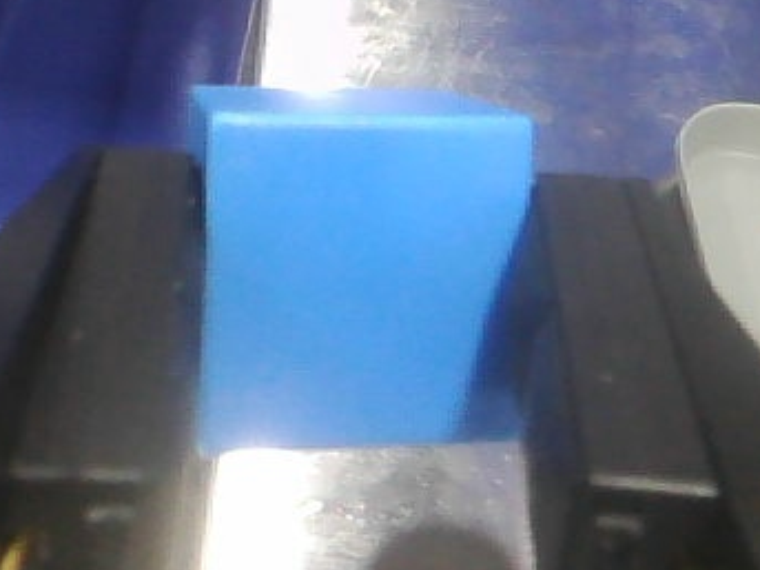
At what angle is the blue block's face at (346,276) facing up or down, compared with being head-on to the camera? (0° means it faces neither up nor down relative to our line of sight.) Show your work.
Normal (right, down, forward): (0.12, 0.53, -0.84)
Result: Down by 32 deg
